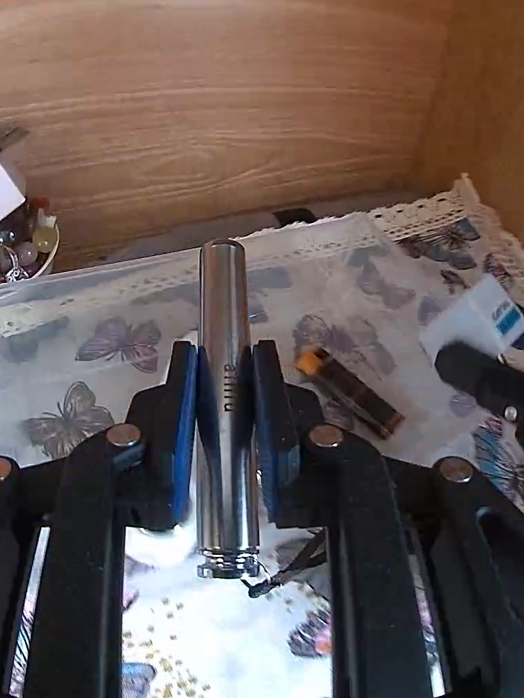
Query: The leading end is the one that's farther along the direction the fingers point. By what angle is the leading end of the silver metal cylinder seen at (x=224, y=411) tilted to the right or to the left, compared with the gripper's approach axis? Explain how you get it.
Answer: Ends: upper (x=224, y=240); lower (x=225, y=579)
Axis, lower to upper (right, down, forward): x=-0.06, y=-0.87, z=0.49
Fingers: x=-0.09, y=-0.49, z=0.87
Result: 0°
